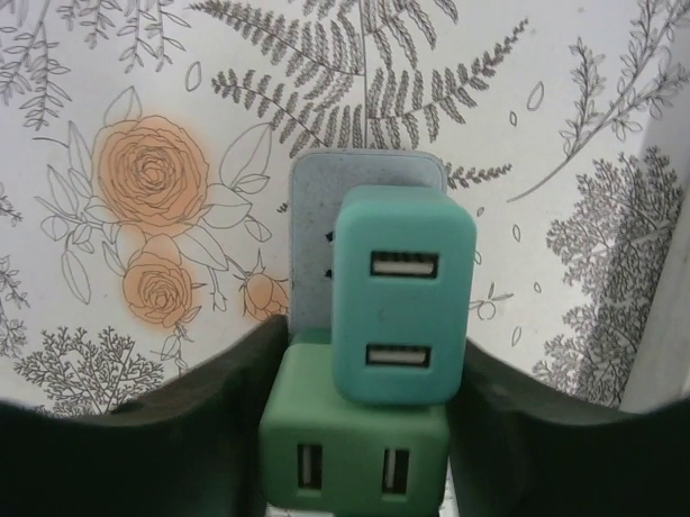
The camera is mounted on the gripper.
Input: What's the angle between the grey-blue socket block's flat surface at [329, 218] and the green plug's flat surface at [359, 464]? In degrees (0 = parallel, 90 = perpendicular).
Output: 1°
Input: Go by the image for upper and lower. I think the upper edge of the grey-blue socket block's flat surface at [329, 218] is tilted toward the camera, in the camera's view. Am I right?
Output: Yes
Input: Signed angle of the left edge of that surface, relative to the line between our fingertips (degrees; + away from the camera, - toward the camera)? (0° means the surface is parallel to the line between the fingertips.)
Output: 2
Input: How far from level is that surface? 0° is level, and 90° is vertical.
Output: 1°
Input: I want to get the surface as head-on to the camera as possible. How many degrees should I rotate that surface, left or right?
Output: Turn it 6° right
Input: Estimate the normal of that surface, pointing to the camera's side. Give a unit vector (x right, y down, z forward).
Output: (-0.07, 0.23, -0.97)
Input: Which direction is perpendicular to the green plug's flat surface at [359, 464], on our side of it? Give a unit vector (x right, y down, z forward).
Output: (-0.06, 0.24, -0.97)
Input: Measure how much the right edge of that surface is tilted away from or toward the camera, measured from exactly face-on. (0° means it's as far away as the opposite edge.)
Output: 2° toward the camera
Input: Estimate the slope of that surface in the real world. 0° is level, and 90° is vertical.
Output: 0°
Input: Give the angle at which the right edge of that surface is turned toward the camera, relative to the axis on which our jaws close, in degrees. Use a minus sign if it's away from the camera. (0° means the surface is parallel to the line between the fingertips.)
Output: 1
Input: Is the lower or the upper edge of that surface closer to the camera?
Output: The upper edge
